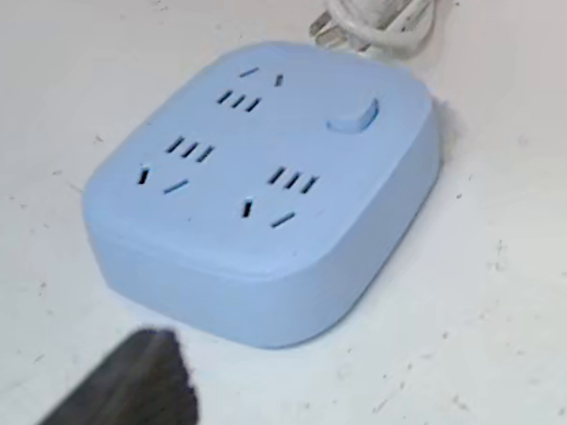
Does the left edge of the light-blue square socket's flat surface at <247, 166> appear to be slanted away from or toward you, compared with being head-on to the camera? away
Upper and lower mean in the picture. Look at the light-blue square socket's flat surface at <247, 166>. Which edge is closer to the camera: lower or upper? lower
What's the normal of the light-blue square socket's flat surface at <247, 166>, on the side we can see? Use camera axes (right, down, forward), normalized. x=-0.21, y=-0.71, z=-0.67
